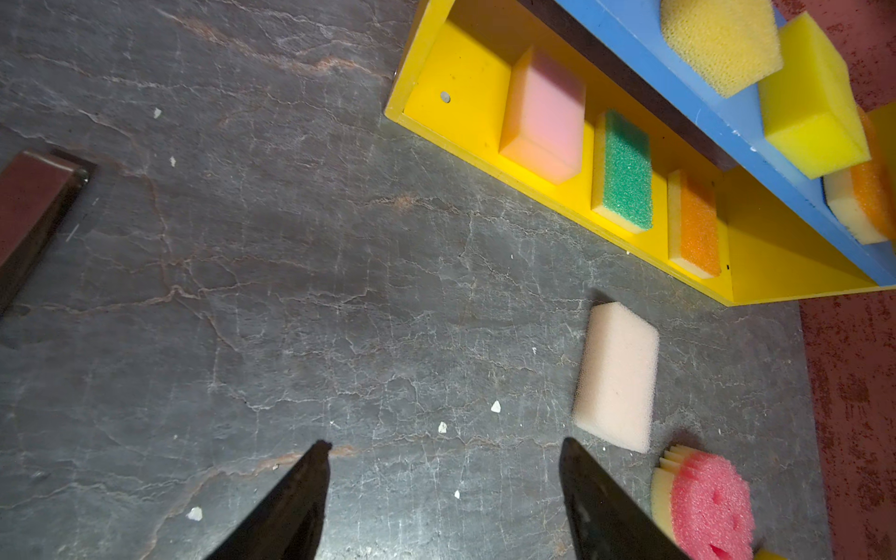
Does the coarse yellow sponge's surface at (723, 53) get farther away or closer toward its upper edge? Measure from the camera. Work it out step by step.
Normal (right, down, forward): x=-0.16, y=0.93, z=-0.34
Result: Closer
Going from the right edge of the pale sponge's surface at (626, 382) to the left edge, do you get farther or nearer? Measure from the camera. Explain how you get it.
Normal (right, down, forward): x=0.40, y=-0.21, z=-0.89
Result: Nearer
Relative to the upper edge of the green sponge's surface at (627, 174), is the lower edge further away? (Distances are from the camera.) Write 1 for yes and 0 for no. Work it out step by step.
Normal (right, down, forward): x=0.42, y=-0.18, z=-0.89
Result: 0
